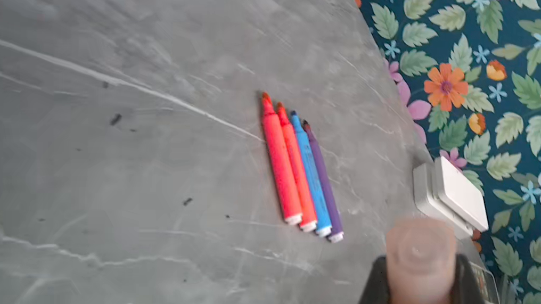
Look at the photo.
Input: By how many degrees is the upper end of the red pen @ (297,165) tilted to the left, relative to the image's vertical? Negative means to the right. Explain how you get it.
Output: Ends: upper (281,102); lower (313,230)
Result: 14
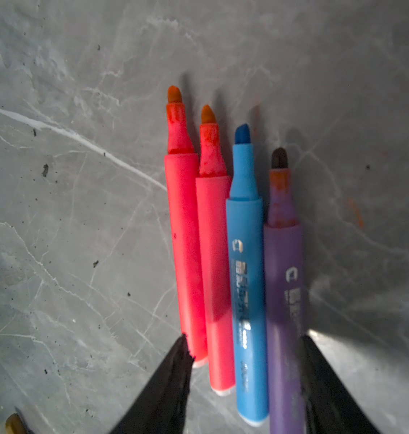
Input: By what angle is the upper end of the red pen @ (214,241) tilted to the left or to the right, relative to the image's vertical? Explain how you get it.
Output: Ends: upper (209,105); lower (222,395)
Result: left by 3°
